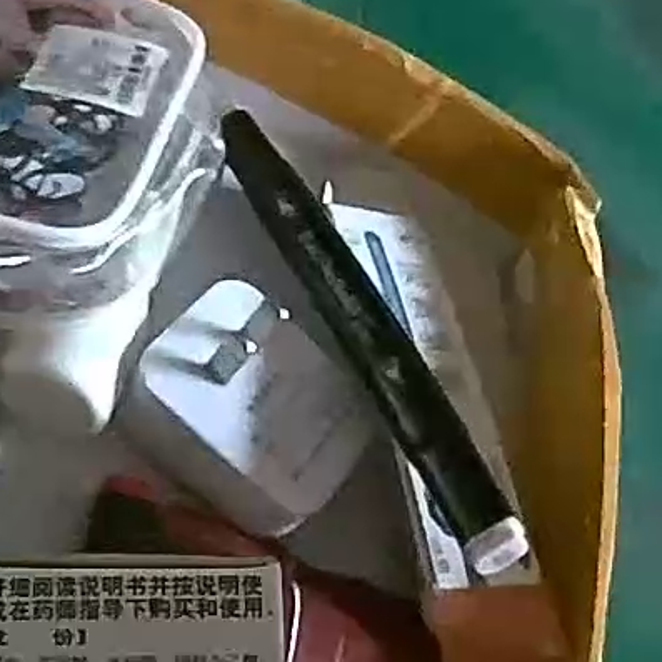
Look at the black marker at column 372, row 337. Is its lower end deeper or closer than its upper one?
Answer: closer
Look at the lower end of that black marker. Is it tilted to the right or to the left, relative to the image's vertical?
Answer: to the right
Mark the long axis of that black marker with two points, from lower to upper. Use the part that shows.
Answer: column 508, row 569 and column 222, row 115
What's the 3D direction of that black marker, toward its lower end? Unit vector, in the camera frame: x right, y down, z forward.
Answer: x=0.44, y=0.73, z=-0.52
